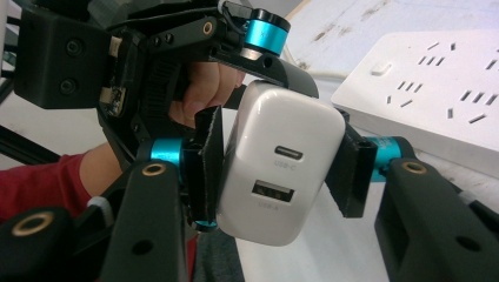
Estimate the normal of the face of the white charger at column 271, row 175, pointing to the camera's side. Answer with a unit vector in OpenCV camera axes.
x=0.01, y=0.28, z=-0.96
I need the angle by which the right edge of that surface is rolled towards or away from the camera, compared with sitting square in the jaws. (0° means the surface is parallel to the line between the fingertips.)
0 deg.
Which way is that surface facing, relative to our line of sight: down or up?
Down.
